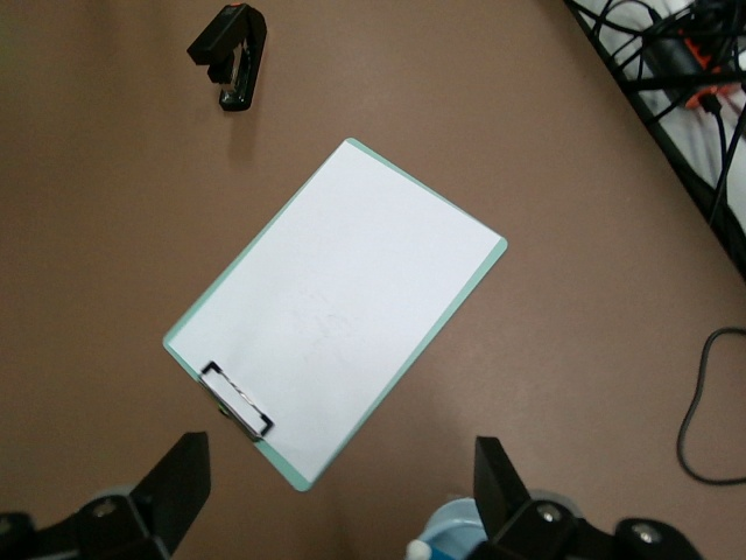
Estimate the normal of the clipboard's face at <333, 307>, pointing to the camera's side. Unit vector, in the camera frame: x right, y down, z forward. [-0.18, -0.32, -0.93]
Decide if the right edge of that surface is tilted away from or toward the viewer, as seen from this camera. Toward the viewer.
